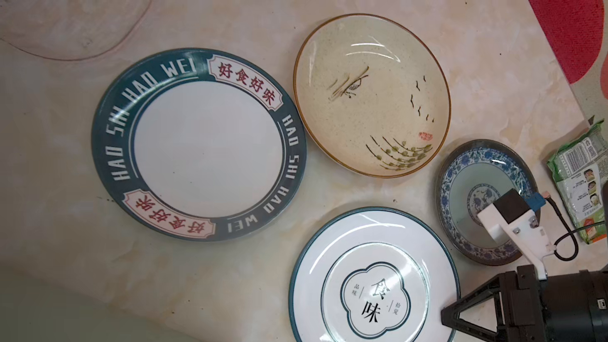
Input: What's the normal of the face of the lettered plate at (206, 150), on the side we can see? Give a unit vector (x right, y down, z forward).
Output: (-0.02, -0.33, -0.95)
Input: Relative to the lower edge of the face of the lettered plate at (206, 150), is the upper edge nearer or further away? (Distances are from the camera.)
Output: Further away
